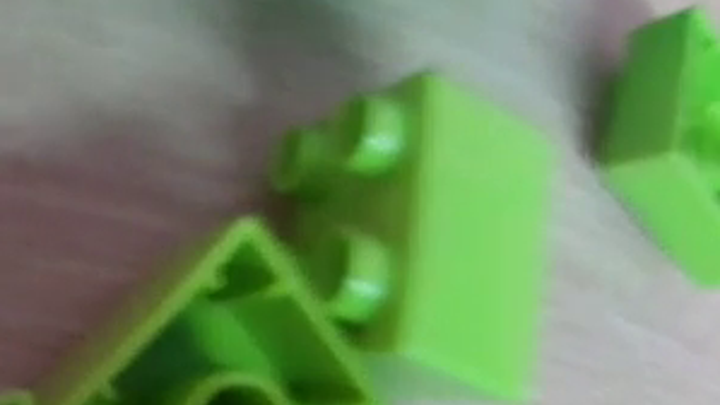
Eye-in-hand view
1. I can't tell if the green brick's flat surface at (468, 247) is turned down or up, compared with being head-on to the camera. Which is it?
up
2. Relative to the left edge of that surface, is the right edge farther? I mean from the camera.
yep
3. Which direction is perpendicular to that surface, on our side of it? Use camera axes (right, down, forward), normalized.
(0.54, -0.20, -0.82)
